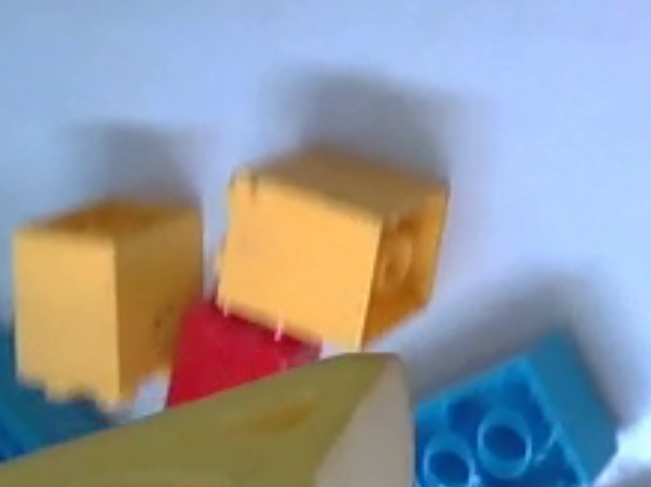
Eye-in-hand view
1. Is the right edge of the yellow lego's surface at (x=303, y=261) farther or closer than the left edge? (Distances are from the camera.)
closer
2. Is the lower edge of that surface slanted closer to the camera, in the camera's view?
no
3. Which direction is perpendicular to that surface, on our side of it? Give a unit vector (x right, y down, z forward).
(-0.54, 0.27, -0.79)
